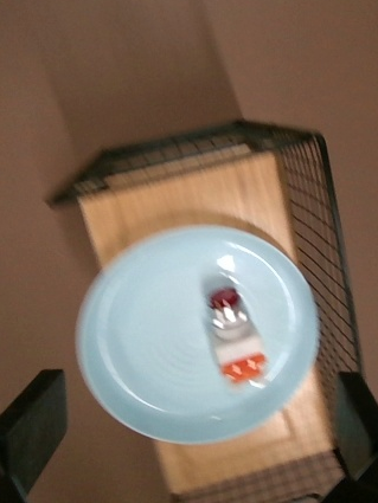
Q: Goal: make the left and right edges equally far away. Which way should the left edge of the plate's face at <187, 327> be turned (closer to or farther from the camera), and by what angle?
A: Turn it 2 degrees farther from the camera
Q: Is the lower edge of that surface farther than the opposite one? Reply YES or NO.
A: YES
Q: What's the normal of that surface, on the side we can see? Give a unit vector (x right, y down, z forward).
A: x=0.02, y=0.29, z=-0.96
